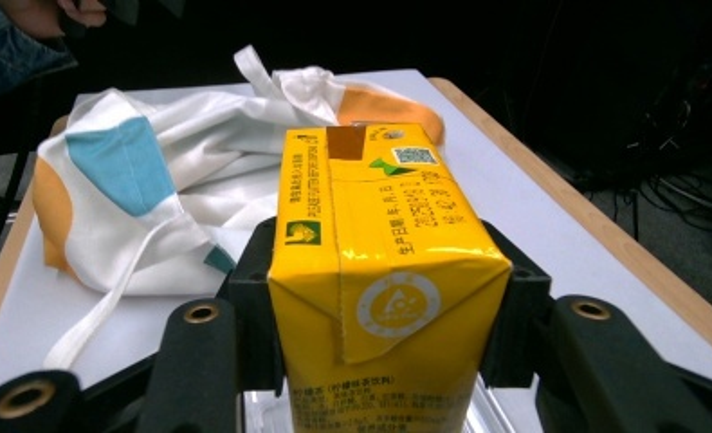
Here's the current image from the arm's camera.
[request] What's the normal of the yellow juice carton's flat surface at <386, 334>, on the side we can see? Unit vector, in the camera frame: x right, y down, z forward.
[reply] (0.12, 0.52, -0.85)
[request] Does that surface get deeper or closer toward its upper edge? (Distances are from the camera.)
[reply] Closer
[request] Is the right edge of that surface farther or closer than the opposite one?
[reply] Farther
